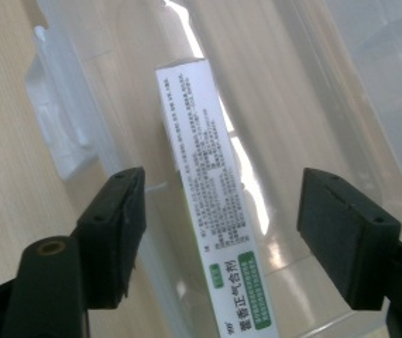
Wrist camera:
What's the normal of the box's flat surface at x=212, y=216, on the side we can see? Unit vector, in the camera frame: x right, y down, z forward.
[0.06, -0.09, -0.99]
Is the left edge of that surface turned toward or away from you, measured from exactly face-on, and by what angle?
6 degrees toward
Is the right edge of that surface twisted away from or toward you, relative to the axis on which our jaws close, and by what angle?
2 degrees away
